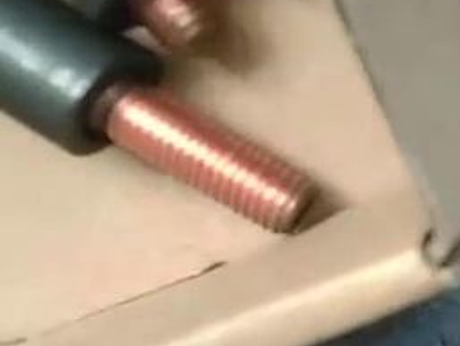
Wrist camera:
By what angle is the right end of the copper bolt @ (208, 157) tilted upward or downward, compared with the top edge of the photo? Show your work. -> Ends: right (305, 213); left (101, 96)
Result: Down by 30 deg
